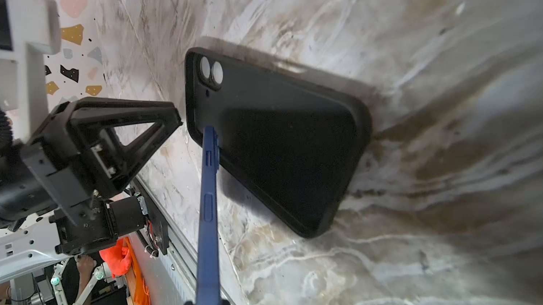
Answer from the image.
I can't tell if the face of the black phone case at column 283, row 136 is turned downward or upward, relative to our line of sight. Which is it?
Downward
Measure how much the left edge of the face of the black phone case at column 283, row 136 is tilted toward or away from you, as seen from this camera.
Away from me by 43 deg
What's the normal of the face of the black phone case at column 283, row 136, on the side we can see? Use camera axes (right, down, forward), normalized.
(-0.71, 0.20, -0.68)
